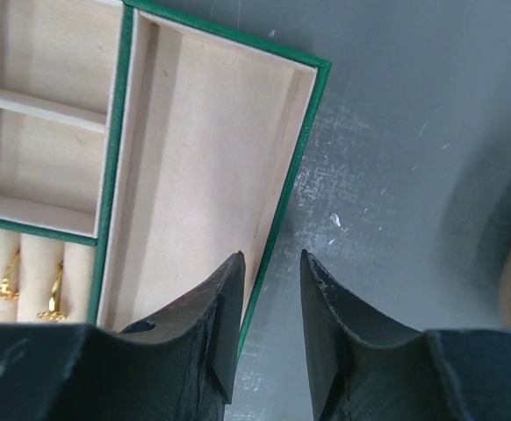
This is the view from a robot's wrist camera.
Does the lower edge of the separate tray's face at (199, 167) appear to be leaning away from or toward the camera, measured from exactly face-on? Away from the camera.
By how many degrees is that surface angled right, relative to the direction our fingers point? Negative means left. 5
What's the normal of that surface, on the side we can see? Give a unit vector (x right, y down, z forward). [0.02, 0.34, -0.94]
